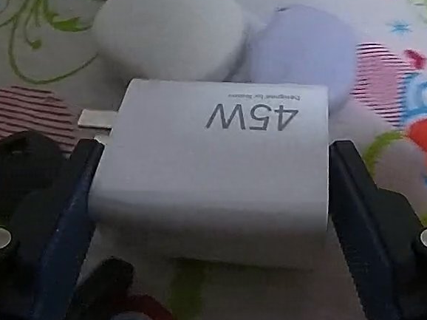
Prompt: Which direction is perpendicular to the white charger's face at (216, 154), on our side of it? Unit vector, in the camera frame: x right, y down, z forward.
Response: [-0.11, -0.55, -0.83]

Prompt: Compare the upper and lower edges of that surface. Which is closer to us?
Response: lower

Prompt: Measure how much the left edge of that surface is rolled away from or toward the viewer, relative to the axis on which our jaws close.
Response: 6 deg away

